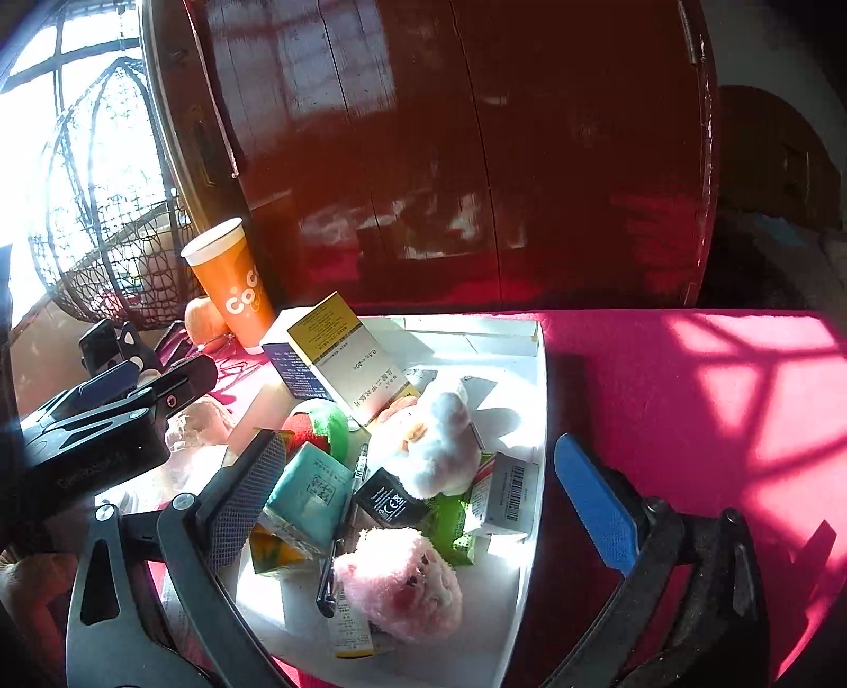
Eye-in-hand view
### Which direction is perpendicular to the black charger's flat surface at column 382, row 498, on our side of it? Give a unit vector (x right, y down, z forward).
(-0.08, -0.44, -0.89)

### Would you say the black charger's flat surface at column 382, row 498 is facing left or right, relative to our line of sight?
Left.

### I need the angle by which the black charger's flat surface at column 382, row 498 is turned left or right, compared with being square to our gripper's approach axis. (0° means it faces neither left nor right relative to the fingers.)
Left by 7 degrees.

